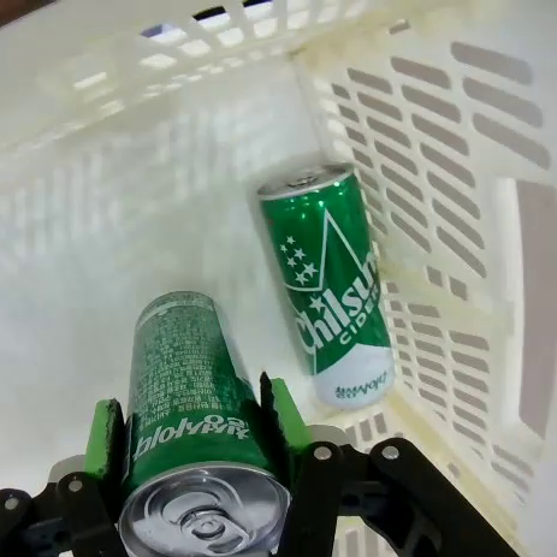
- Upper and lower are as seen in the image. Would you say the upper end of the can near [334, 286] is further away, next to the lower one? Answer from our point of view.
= No
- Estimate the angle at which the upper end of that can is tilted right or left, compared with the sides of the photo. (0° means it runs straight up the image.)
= 13 degrees left
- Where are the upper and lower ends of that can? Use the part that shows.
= [303, 167] and [357, 407]
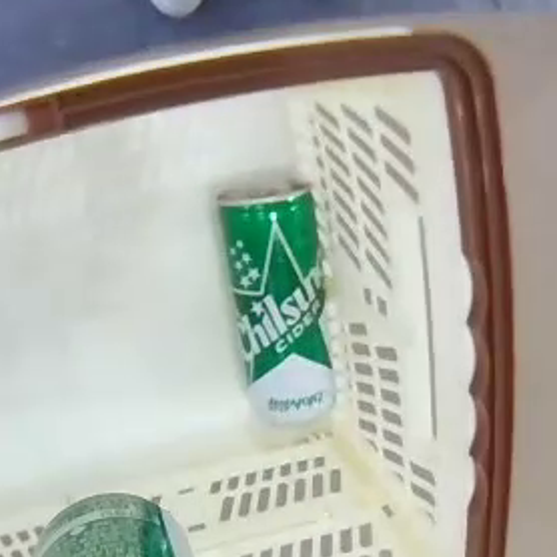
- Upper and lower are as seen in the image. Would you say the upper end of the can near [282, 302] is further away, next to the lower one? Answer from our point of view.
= No
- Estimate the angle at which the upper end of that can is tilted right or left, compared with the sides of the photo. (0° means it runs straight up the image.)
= 6 degrees left
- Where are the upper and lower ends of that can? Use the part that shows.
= [266, 181] and [293, 424]
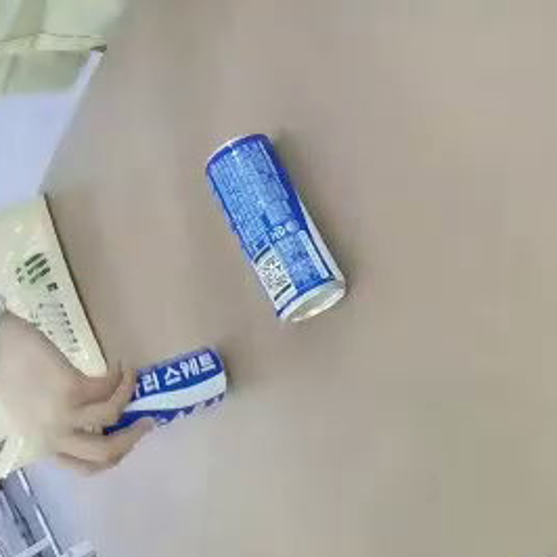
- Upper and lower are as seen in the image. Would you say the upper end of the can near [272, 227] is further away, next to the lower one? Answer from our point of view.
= Yes
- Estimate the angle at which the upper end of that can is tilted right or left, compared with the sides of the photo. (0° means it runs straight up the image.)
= 26 degrees left
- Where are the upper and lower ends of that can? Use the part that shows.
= [230, 140] and [317, 314]
